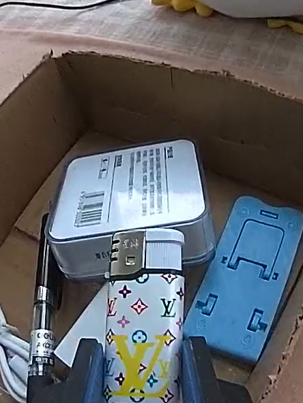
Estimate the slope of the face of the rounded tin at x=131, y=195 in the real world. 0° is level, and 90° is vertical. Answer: 17 degrees.
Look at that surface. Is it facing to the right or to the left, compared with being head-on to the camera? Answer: Left.
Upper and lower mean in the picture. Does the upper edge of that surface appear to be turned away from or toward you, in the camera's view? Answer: Away.
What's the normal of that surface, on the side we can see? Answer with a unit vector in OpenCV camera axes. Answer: (-0.21, -0.75, -0.63)
